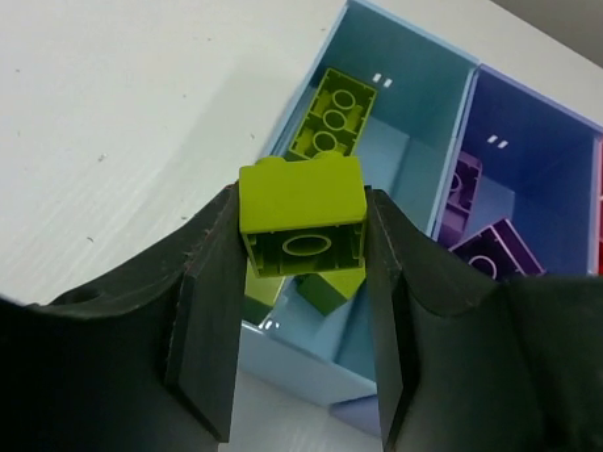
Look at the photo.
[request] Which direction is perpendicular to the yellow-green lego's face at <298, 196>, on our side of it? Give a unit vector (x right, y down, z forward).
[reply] [-0.07, -0.46, -0.88]
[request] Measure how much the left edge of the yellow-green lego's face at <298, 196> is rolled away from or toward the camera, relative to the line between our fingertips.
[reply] away by 1°
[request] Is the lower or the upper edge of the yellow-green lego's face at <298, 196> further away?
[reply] upper
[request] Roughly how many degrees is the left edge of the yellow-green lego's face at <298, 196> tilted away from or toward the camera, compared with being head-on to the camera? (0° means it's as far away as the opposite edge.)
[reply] away by 5°
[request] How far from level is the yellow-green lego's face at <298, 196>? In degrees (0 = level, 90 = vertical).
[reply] 19°
